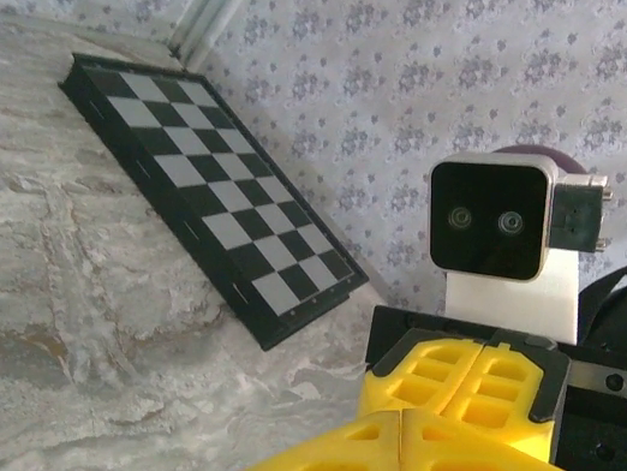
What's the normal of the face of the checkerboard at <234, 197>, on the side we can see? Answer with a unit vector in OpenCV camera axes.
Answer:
x=0.59, y=-0.62, z=-0.51
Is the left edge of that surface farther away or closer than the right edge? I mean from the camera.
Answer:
closer
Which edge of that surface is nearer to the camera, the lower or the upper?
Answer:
lower
